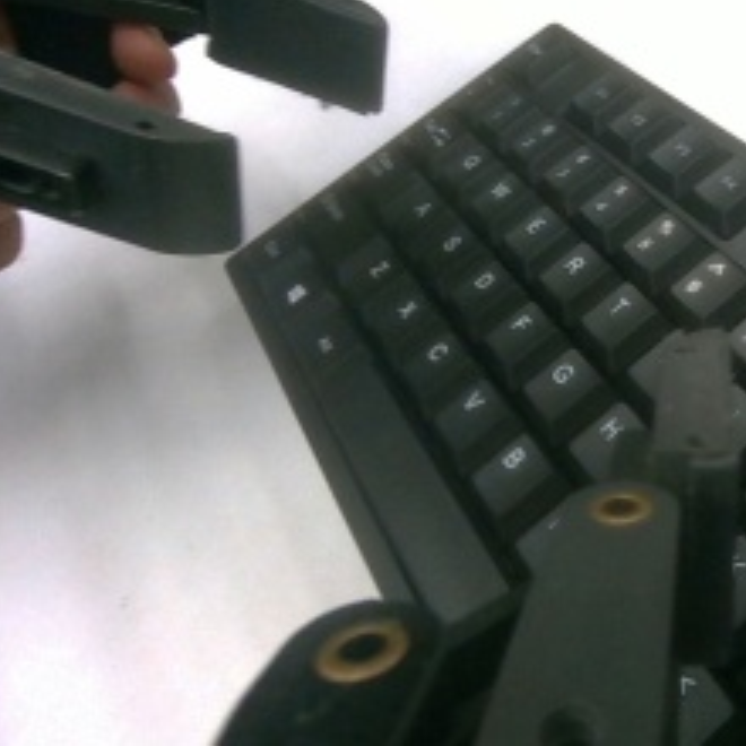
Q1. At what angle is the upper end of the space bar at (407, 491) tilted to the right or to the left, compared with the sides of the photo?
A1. left by 31 deg

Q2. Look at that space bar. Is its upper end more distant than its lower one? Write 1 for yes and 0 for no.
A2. 1

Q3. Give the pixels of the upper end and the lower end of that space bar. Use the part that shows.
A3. (335, 370) and (479, 611)

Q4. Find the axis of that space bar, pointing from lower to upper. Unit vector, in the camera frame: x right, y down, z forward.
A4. (-0.35, -0.59, 0.73)

